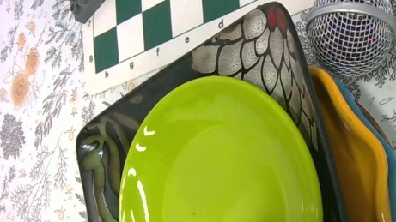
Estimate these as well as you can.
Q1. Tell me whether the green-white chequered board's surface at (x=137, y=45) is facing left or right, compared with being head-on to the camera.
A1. left

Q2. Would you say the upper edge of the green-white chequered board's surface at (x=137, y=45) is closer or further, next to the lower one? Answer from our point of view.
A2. further

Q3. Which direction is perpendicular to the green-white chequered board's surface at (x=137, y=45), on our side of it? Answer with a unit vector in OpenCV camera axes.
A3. [-0.71, -0.19, -0.68]

